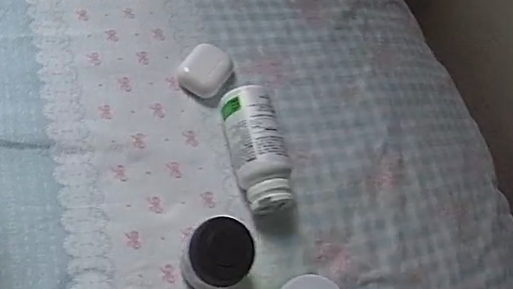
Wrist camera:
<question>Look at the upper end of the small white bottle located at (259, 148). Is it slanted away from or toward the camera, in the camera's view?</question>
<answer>away</answer>
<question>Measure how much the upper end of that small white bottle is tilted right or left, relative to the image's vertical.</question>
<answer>15° left</answer>
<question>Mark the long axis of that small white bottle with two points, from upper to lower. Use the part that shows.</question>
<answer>(240, 86) and (274, 211)</answer>
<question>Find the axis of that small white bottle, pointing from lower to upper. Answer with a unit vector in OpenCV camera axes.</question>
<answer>(-0.25, -0.92, 0.30)</answer>
